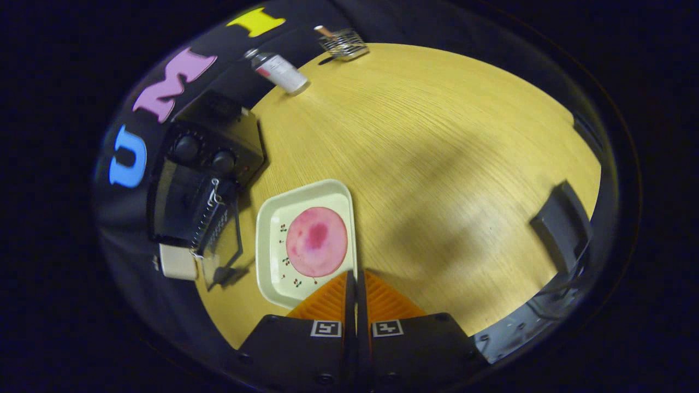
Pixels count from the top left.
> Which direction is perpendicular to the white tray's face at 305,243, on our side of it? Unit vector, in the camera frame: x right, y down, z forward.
[-0.49, -0.29, -0.82]
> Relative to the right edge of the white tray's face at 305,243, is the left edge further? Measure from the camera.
yes
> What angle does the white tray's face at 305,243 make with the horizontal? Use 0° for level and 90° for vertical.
2°
